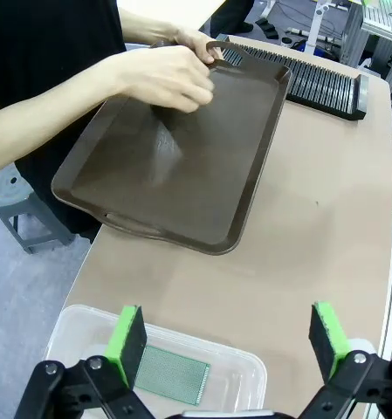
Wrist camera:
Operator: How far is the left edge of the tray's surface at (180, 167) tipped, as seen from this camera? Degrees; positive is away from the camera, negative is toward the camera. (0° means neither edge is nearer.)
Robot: 5
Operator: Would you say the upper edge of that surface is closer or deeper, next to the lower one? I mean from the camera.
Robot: deeper
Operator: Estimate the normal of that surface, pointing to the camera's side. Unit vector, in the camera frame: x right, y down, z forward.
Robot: (-0.03, -0.47, -0.88)
